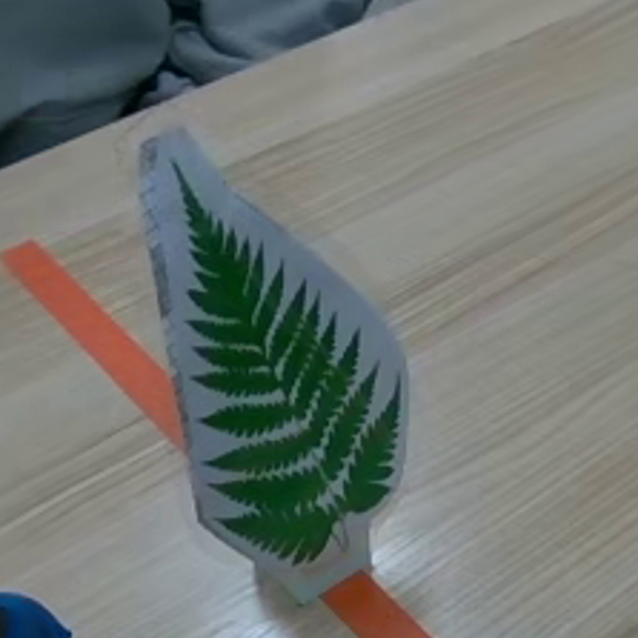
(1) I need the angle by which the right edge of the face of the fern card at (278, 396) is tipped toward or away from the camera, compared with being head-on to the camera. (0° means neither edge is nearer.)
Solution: 31 degrees away
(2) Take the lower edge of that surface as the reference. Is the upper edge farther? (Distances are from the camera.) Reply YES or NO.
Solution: NO
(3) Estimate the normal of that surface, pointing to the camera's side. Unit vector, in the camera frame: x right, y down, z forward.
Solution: x=0.51, y=0.29, z=-0.81
